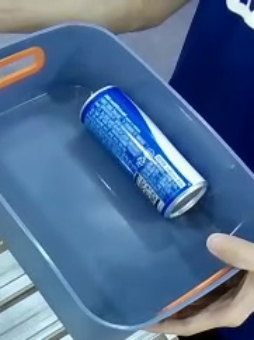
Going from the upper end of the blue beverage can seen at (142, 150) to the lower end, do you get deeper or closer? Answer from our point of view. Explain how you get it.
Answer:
Ends: lower (191, 208); upper (90, 95)
Axis, upper to lower (right, down, forward): (0.61, 0.72, -0.34)
Result: Closer.
